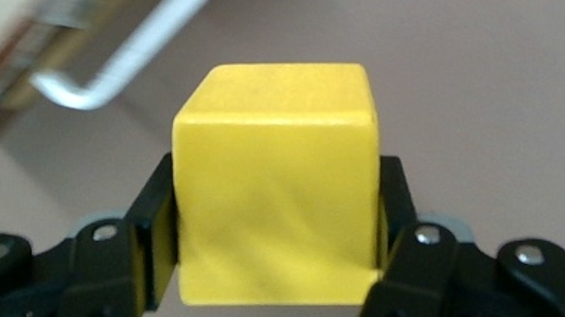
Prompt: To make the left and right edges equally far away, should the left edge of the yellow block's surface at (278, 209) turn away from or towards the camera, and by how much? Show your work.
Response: Normal (right, down, forward): [-0.09, 0.36, -0.93]
Result: Turn it 6 deg towards the camera

